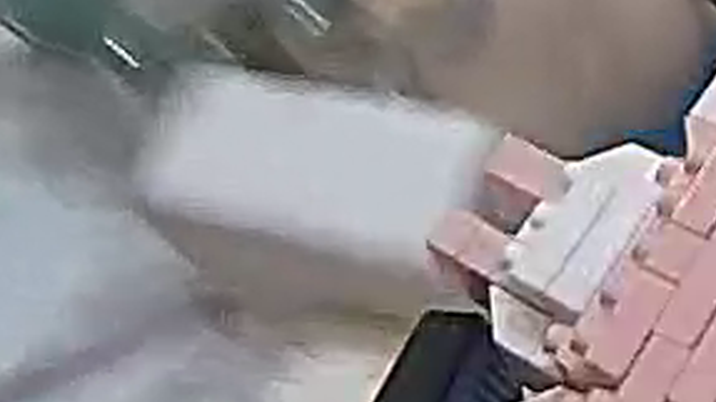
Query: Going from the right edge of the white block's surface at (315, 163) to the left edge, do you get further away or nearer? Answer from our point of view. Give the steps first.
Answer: Normal (right, down, forward): (-0.49, -0.43, -0.76)
Result: Further away
